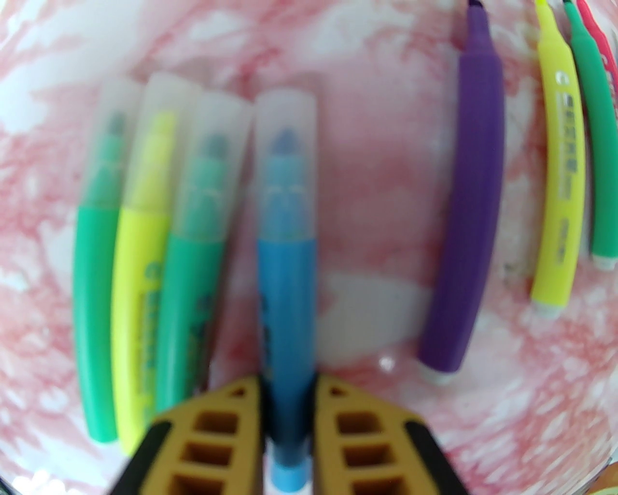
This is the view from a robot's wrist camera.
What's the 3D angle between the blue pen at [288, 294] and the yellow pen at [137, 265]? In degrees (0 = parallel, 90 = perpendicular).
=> 12 deg
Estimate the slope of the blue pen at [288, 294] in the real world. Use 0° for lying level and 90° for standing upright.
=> 3 deg
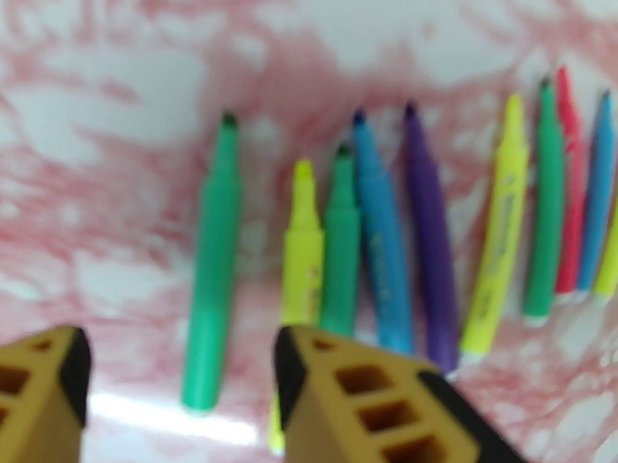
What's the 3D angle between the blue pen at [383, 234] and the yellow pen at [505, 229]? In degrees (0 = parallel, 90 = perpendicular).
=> 24 deg
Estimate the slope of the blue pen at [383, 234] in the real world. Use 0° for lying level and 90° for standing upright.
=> 2 deg
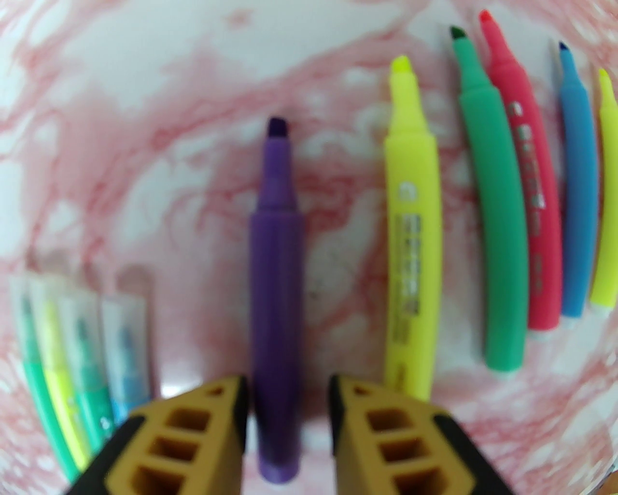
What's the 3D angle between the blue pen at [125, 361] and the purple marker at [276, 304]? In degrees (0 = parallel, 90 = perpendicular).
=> 8 deg
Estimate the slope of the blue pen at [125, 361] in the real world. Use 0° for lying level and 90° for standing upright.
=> 10 deg
